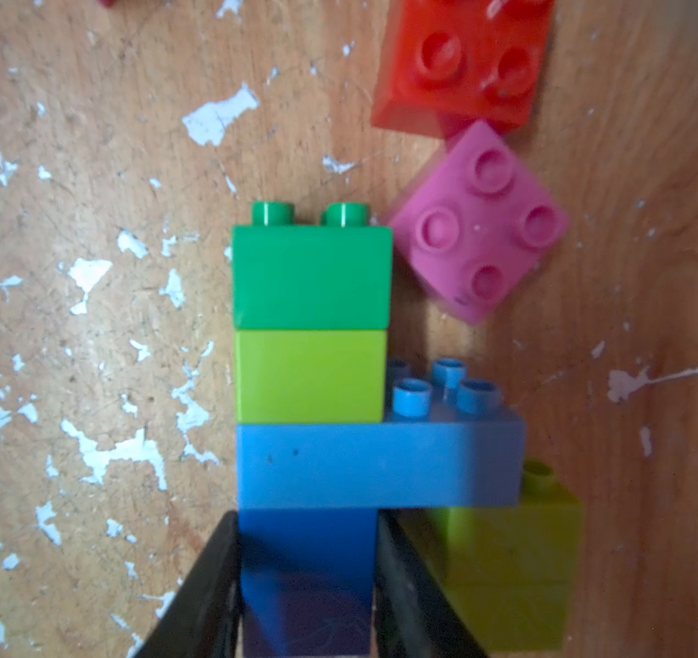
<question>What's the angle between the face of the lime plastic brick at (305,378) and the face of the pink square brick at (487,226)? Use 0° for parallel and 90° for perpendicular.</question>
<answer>2 degrees.</answer>
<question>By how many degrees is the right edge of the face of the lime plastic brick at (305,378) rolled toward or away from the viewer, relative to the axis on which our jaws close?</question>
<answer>Away by 3 degrees.</answer>
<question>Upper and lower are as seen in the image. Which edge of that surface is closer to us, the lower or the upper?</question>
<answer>Upper.</answer>
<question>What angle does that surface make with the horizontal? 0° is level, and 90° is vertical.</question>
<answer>2 degrees.</answer>
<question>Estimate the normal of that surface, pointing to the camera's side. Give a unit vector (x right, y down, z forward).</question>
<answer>x=0.15, y=0.16, z=-0.98</answer>
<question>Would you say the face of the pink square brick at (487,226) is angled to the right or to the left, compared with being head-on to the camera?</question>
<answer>Right.</answer>
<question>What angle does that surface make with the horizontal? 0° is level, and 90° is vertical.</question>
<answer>1 degree.</answer>
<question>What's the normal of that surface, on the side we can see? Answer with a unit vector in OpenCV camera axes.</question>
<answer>x=0.16, y=0.20, z=-0.97</answer>
